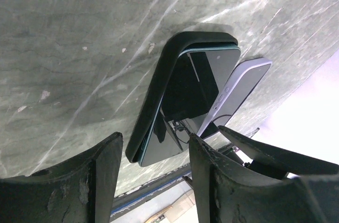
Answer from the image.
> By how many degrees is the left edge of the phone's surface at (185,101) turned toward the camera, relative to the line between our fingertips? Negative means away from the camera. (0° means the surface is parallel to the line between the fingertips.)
37
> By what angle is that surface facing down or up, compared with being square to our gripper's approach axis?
down by 4 degrees
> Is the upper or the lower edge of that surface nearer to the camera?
the upper edge
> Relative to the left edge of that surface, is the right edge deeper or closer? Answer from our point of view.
deeper
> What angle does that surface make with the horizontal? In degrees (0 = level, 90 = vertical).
2 degrees
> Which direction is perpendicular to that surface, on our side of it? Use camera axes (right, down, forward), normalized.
x=0.61, y=0.66, z=-0.44
